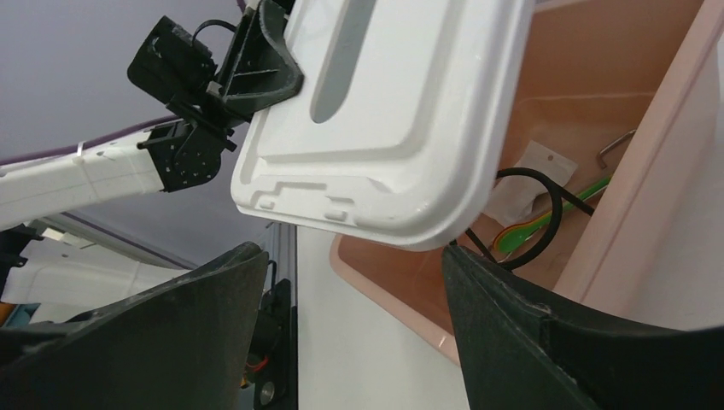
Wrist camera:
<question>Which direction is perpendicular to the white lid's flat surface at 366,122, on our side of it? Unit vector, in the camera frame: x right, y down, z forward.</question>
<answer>(-0.71, -0.29, -0.65)</answer>
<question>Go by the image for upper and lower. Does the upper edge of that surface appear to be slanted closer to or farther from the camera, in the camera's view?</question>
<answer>farther</answer>
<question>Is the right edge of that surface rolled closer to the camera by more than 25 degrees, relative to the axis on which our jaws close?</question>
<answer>yes</answer>
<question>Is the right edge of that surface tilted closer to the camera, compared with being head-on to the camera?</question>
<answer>yes</answer>
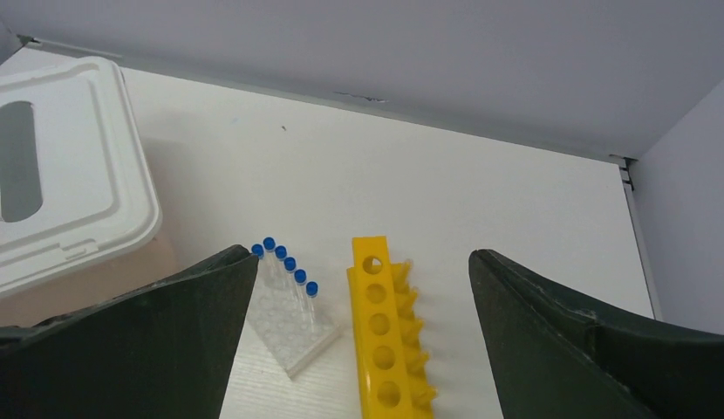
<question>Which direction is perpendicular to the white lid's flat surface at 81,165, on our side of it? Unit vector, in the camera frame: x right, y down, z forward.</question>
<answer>(0.03, -0.53, -0.84)</answer>
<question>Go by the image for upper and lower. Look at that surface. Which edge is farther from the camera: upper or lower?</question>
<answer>upper</answer>
